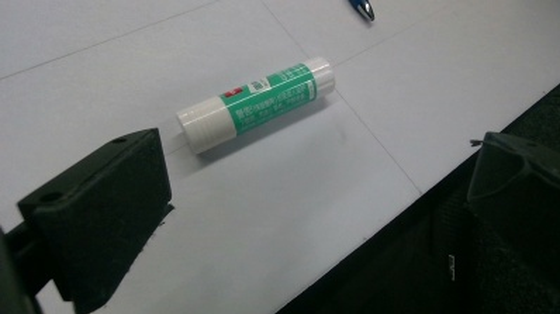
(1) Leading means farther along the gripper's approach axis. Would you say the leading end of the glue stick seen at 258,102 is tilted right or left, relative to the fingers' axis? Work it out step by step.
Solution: Ends: right 332,71; left 184,135
Axis, left to right (right, down, forward): [0.86, -0.44, 0.26]
Fingers: [0.06, -0.26, 0.96]
Result: right
